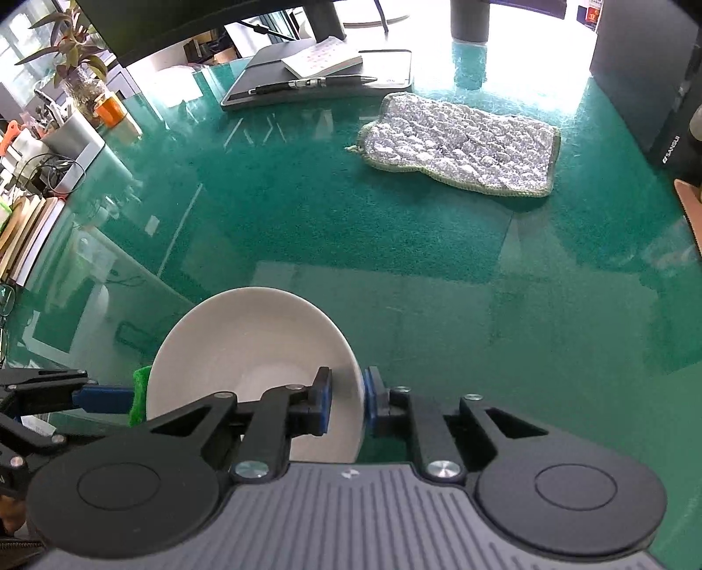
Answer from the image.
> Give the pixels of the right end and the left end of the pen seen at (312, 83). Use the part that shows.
(377, 79) and (248, 91)
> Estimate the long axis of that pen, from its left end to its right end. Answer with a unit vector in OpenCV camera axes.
(0.97, 0.11, -0.22)
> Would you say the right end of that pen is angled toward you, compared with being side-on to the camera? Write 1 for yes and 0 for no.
1
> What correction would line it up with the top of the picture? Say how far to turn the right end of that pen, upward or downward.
Turn it down by 5°.
